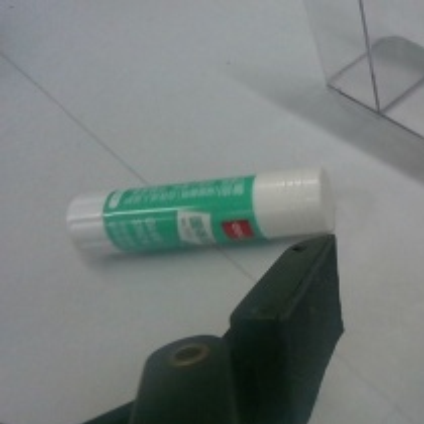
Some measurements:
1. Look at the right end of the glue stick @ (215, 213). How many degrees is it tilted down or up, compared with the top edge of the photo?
up by 6°
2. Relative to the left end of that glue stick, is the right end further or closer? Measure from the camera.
closer
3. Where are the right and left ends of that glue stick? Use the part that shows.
(333, 200) and (68, 229)
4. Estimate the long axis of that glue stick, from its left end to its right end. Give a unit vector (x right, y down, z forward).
[0.91, -0.12, -0.40]
